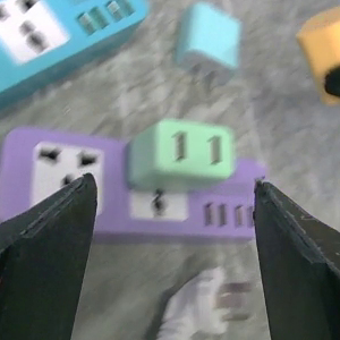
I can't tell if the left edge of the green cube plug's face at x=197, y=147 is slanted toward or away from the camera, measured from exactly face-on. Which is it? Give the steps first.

Normal (right, down, forward): x=0.40, y=-0.22, z=-0.89
Result: Toward the camera.

